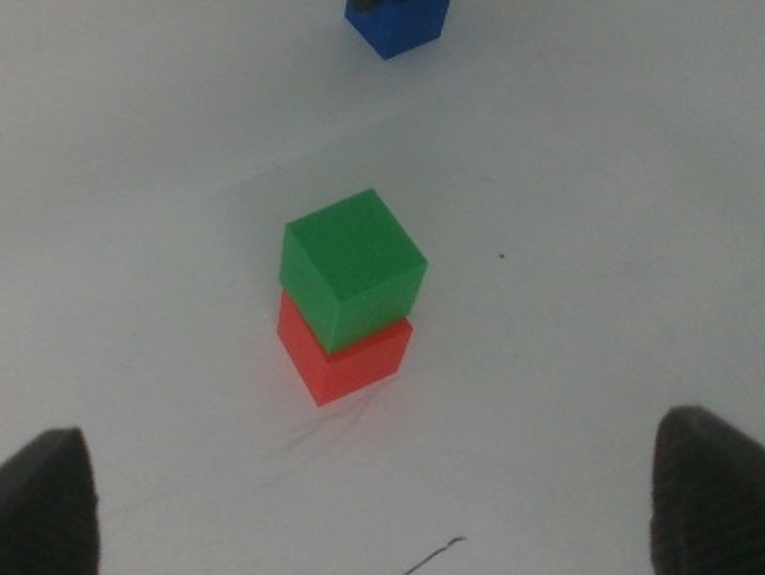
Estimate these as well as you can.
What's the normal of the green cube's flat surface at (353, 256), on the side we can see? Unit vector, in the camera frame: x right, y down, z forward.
[0.12, -0.46, -0.88]
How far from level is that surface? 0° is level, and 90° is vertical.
5°
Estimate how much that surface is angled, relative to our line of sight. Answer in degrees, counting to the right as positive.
6
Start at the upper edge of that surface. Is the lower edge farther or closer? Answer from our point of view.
Closer
